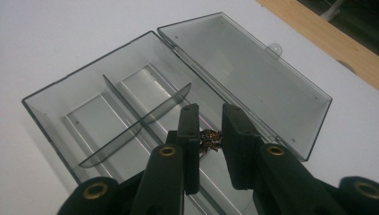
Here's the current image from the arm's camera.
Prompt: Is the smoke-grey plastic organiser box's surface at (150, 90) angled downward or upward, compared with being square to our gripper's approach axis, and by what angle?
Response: 44 degrees upward.

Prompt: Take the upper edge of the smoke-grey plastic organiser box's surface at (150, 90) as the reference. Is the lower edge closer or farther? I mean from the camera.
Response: Closer.

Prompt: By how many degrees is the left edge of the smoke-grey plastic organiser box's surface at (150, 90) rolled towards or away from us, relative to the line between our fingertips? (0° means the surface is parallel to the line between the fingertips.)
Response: 6 degrees towards us.

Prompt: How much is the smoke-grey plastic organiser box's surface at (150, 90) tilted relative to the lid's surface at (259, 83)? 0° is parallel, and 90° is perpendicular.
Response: 1 degree.

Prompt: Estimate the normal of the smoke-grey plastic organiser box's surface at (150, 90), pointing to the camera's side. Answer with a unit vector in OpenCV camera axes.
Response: [0.12, -0.44, -0.89]

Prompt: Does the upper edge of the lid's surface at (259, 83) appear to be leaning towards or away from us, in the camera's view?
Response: Away from us.

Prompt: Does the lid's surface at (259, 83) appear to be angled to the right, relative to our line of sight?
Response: Yep.

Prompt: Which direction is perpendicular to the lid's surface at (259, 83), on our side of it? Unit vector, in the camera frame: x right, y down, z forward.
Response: [0.10, -0.42, -0.90]

